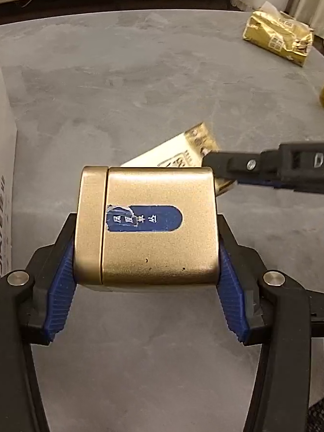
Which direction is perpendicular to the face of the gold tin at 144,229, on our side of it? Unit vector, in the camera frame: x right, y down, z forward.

[0.05, -0.26, -0.96]

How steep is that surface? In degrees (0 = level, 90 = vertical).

13°

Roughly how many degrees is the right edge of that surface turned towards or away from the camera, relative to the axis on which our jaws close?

towards by 1°

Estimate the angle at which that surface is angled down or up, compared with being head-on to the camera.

up by 13°

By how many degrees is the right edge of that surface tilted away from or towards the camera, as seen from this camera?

0°

